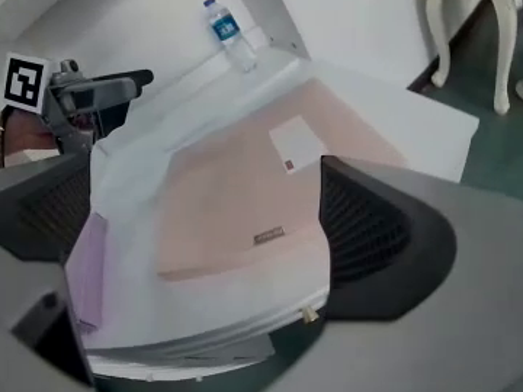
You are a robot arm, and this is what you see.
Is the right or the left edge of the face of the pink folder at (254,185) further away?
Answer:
left
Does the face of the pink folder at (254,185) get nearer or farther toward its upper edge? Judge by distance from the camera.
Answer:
farther
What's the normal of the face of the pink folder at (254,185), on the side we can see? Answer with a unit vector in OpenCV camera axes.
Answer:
(-0.42, -0.43, -0.80)
